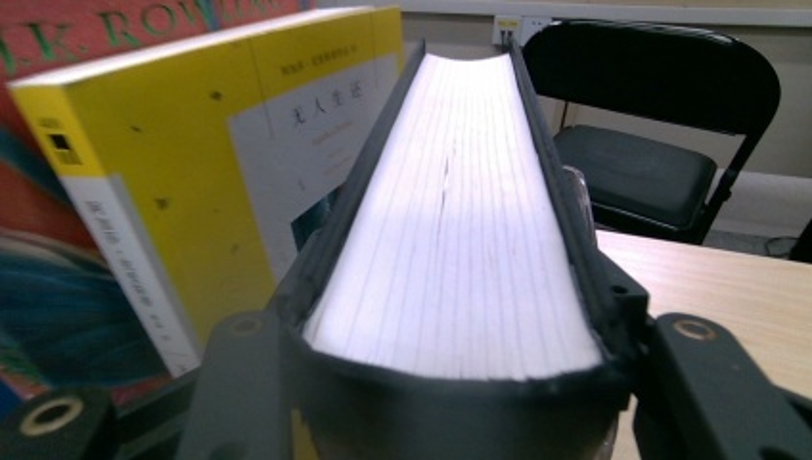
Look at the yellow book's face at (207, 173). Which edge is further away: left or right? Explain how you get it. Normal (right, down, forward): [0.91, 0.17, -0.38]
Result: Right.
